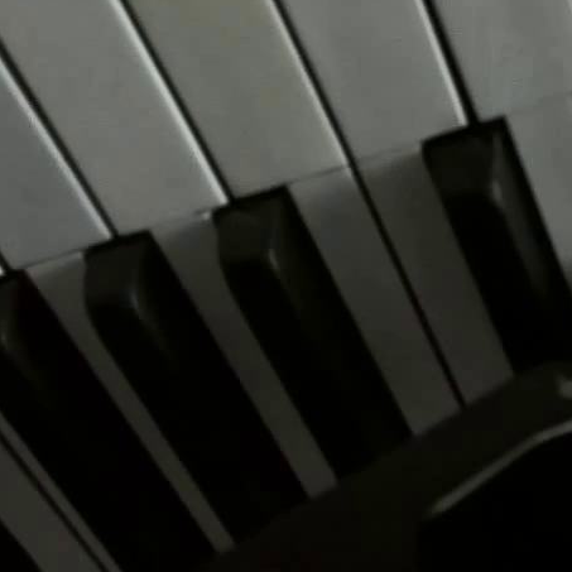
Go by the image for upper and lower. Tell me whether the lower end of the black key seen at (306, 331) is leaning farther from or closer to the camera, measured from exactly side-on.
Farther.
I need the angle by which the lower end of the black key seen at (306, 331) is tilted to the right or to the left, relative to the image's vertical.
Right by 27°.
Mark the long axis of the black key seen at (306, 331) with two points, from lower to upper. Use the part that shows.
(372, 461) and (240, 200)
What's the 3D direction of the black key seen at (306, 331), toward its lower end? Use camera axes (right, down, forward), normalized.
x=0.41, y=0.82, z=0.40
